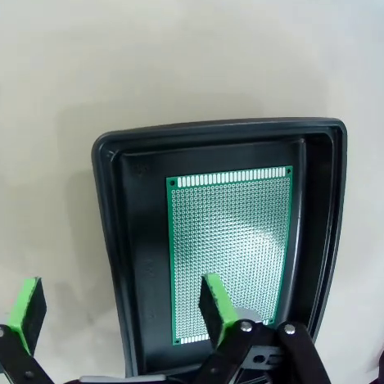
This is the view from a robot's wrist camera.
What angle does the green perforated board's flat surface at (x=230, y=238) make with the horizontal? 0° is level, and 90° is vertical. 0 degrees
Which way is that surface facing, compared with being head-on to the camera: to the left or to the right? to the right
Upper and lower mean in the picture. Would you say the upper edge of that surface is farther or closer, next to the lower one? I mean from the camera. closer
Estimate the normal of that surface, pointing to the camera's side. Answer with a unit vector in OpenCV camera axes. [0.27, 0.25, -0.93]
